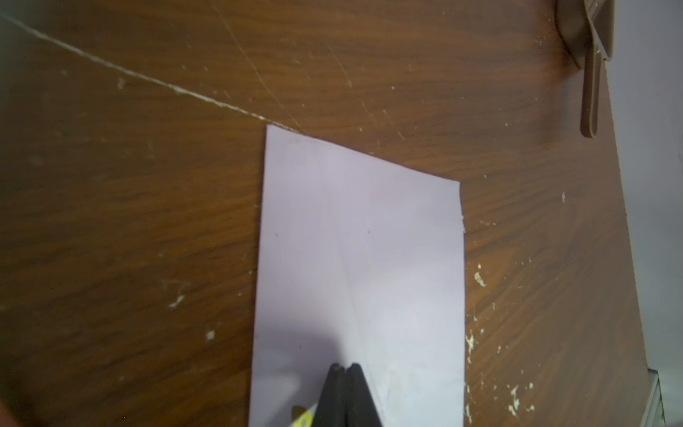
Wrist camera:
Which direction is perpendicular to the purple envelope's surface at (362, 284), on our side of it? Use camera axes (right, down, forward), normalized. [0.50, -0.13, -0.86]
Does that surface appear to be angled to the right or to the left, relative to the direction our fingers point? To the right
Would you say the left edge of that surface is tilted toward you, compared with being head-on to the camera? Yep
